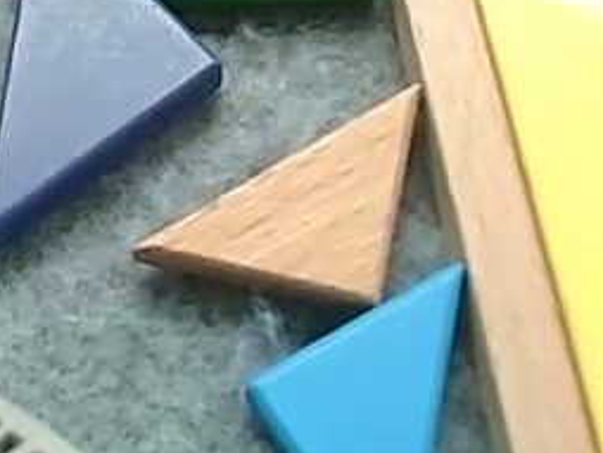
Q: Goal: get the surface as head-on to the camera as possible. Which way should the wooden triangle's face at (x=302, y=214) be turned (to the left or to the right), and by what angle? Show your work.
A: Normal (right, down, forward): [0.07, -0.33, -0.94]
Result: turn it left by 4 degrees
